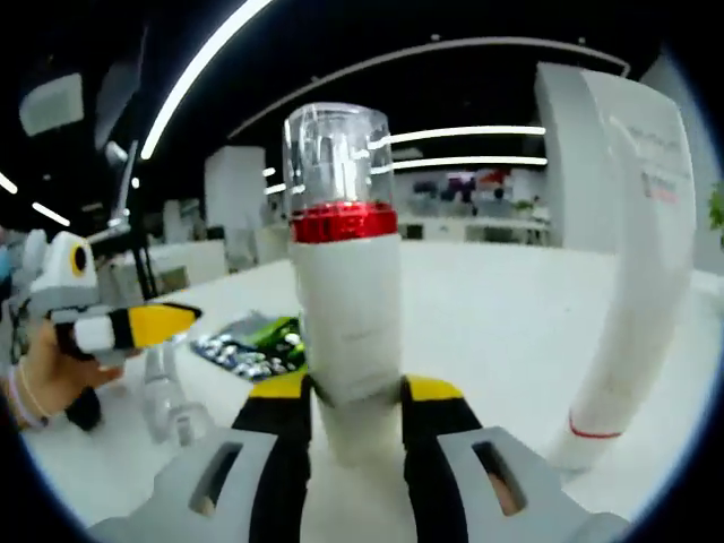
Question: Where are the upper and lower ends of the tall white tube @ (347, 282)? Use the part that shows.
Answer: (330, 102) and (368, 461)

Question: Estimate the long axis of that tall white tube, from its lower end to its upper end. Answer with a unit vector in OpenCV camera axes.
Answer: (-0.09, -0.98, -0.19)

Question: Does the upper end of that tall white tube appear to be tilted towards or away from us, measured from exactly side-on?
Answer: towards

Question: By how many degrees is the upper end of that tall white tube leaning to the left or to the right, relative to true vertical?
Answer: left by 1°

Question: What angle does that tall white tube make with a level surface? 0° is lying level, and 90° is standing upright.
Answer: 87°

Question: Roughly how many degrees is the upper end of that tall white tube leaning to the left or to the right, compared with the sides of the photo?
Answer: left by 6°

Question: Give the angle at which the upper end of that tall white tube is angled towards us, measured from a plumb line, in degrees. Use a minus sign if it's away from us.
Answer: -3

